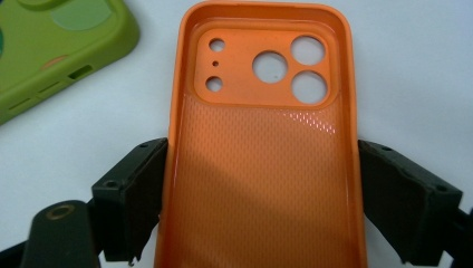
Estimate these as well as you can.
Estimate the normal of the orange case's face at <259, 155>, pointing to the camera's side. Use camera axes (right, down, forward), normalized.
[-0.02, -0.23, -0.97]
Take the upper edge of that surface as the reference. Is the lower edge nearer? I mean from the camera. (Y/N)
Y
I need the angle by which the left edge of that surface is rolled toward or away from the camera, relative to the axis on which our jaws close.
2° away from the camera
